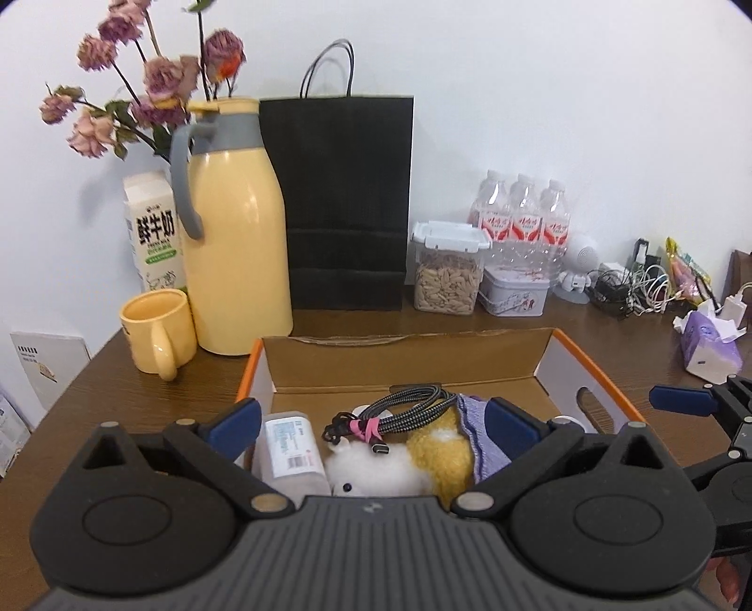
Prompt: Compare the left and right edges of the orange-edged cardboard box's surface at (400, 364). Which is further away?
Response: right

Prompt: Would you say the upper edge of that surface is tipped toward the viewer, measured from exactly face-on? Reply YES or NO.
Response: YES

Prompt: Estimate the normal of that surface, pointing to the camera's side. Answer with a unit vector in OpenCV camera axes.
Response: (0.12, 0.43, -0.89)

